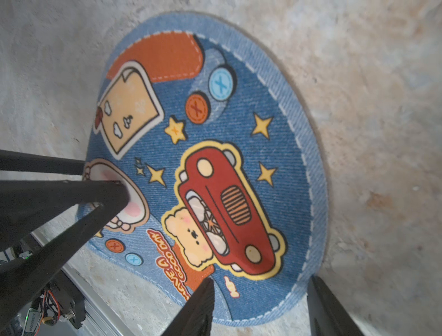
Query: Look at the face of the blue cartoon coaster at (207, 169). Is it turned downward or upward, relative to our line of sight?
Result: Down
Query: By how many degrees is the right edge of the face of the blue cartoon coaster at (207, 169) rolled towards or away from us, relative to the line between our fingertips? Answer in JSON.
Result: {"direction": "towards", "degrees": 23}
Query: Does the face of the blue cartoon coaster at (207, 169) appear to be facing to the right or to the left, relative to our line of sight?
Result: Left
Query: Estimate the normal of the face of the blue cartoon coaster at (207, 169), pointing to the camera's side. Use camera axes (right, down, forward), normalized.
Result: [-0.58, 0.24, -0.78]
